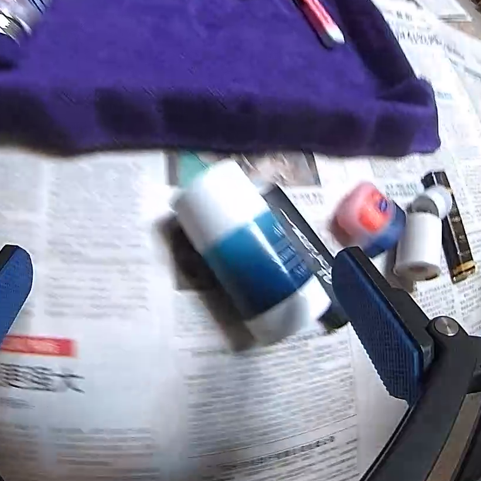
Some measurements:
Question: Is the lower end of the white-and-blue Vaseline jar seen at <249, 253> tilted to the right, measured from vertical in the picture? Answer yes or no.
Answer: Yes

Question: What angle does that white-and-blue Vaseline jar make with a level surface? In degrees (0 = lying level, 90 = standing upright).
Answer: 2 degrees

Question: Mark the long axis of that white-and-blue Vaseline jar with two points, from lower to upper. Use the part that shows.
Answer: <297, 332> and <200, 173>

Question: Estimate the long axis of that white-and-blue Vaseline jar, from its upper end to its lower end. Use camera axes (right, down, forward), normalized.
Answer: x=0.52, y=0.85, z=-0.03

